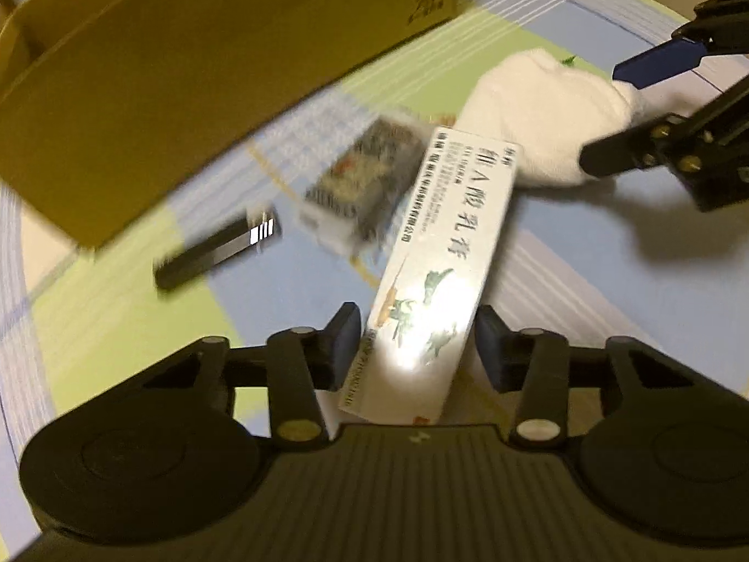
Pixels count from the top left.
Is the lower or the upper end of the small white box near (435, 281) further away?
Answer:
Upper.
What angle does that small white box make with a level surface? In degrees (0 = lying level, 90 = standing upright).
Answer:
6 degrees.
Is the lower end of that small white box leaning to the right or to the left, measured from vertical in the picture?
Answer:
Left.
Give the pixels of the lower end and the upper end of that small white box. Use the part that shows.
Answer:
(384, 425) and (483, 134)
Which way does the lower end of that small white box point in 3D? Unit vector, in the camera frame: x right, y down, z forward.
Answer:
x=-0.35, y=0.91, z=-0.20
